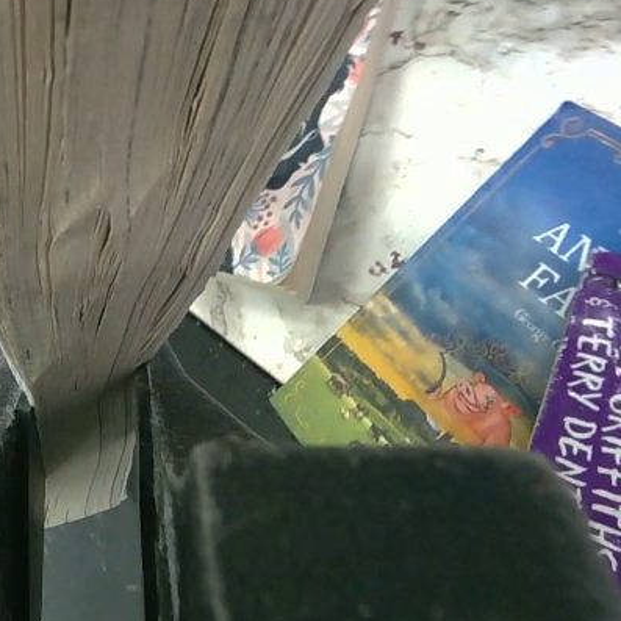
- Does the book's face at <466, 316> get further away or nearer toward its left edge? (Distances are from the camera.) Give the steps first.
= Normal (right, down, forward): [-0.49, -0.18, -0.85]
Result: Further away.
